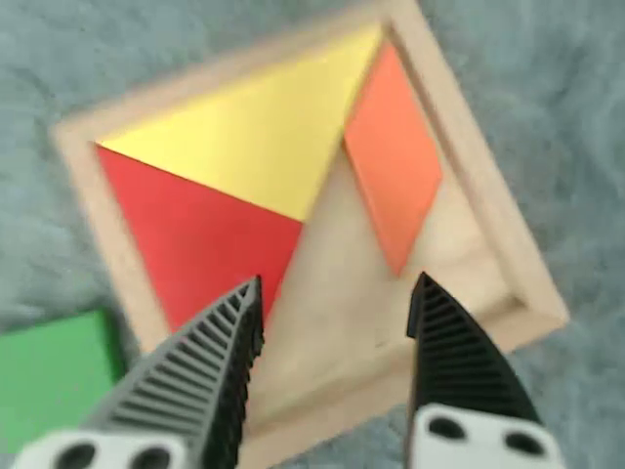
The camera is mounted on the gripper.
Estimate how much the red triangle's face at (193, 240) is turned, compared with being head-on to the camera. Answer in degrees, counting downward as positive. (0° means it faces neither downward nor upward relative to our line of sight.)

-3

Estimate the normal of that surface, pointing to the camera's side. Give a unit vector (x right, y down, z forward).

x=0.02, y=-0.07, z=-1.00

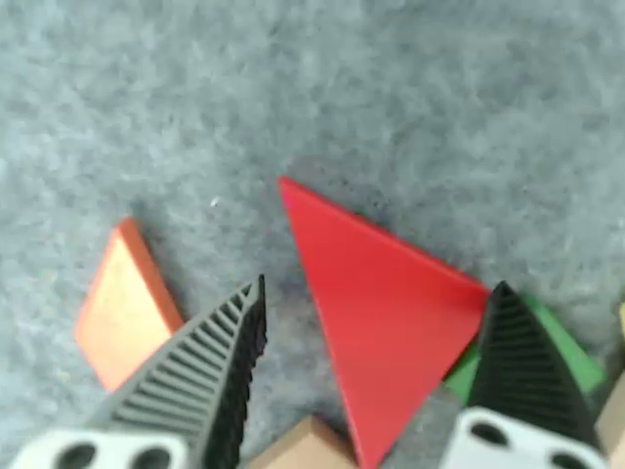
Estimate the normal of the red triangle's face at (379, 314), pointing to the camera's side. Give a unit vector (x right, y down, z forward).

x=0.03, y=0.30, z=-0.95

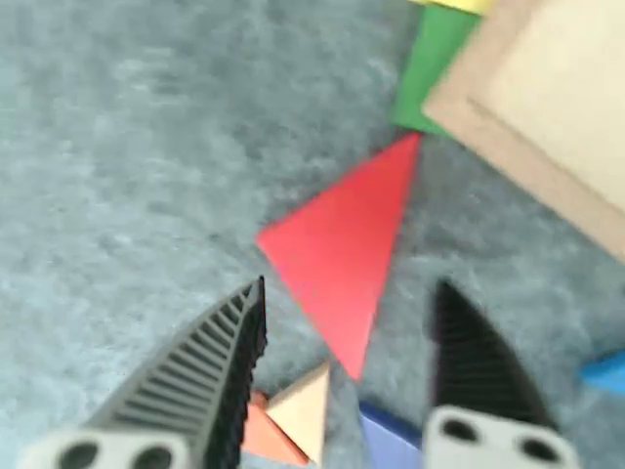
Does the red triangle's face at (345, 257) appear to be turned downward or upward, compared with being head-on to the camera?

downward

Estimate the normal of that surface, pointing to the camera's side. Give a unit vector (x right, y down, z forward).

x=-0.16, y=0.24, z=-0.96

